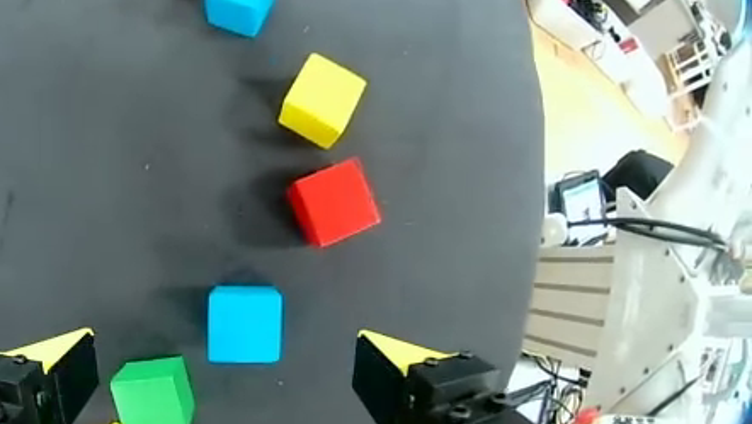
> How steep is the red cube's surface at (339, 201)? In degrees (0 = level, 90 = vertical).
0 deg
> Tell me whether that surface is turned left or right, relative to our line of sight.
right
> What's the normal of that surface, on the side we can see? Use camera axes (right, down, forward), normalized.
x=0.37, y=-0.10, z=-0.92
